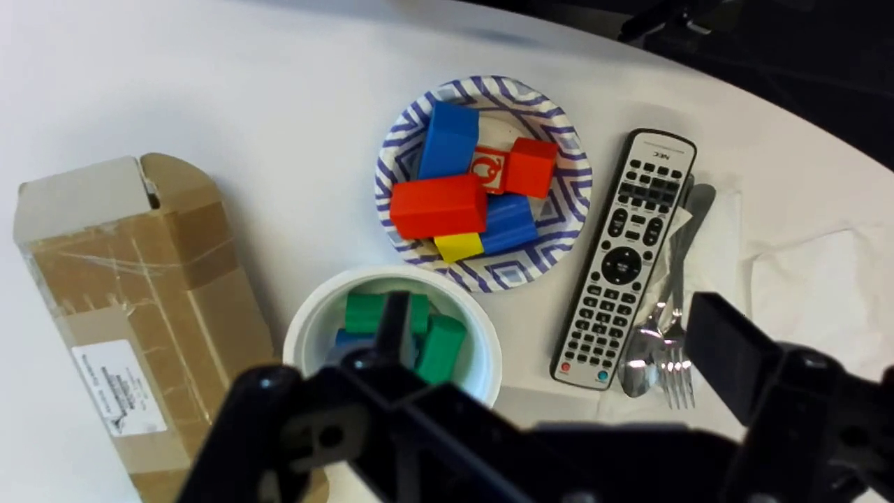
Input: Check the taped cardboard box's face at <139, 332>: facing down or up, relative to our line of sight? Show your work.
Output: Normal (right, down, forward): x=-0.15, y=0.31, z=-0.94
Result: down
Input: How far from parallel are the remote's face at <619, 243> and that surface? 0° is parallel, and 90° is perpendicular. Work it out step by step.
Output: Normal (right, down, forward): x=-0.01, y=0.21, z=-0.98
Other normal: x=-0.15, y=0.31, z=-0.94
Result: 10°
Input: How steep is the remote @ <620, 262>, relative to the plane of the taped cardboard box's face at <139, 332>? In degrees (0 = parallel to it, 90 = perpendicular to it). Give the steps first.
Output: Ends: upper <665, 132>; lower <576, 388>
Axis, lower to upper (right, down, forward): x=0.26, y=-0.94, z=-0.21
Other normal: x=-0.15, y=0.31, z=-0.94
Result: 8°
